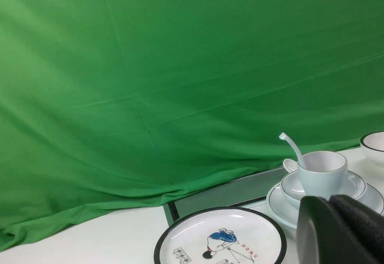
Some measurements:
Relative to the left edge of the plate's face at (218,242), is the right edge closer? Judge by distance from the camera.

yep

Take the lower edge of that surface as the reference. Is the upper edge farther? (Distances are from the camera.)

yep

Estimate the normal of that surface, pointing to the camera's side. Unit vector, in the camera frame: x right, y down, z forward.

(-0.16, -0.92, -0.34)

